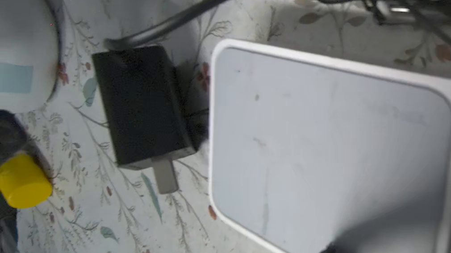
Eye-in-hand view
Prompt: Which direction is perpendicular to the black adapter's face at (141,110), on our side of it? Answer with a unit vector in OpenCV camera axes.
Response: [-0.17, -0.03, -0.99]

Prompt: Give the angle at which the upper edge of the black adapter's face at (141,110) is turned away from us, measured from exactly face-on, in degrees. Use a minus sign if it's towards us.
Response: 5

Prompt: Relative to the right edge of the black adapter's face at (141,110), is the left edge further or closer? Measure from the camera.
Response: further

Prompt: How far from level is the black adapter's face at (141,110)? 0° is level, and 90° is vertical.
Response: 50 degrees

